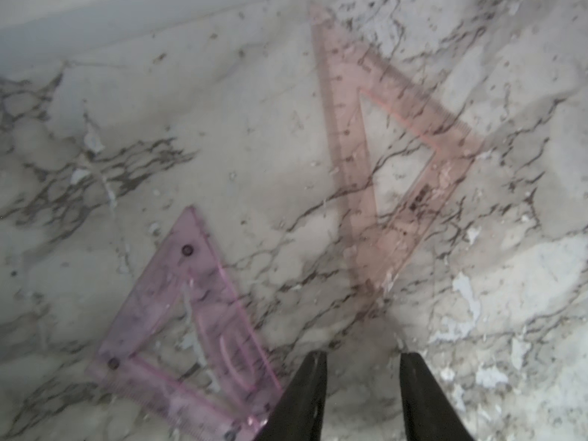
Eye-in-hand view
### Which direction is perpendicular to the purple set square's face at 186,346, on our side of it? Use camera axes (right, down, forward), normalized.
[-0.22, -0.01, -0.98]

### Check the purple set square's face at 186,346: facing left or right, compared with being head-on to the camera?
left

